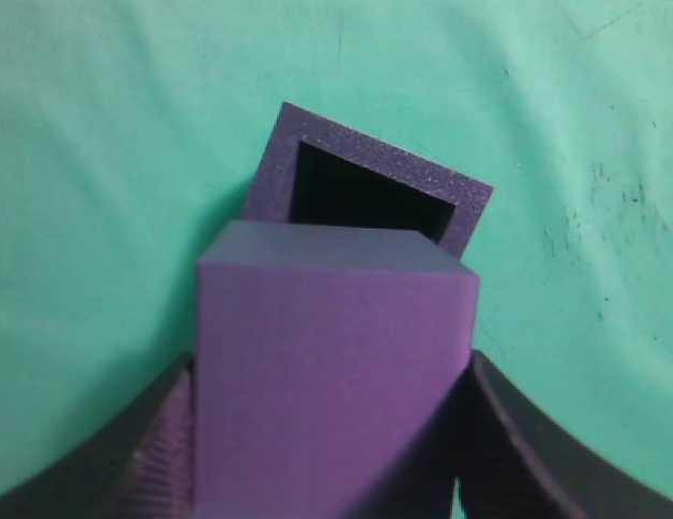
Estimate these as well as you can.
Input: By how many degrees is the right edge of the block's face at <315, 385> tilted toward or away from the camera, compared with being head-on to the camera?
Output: 3 degrees away.
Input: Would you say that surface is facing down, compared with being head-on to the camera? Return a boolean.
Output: True
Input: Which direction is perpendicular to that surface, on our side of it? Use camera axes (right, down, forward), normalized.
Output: [0.08, 0.16, -0.98]
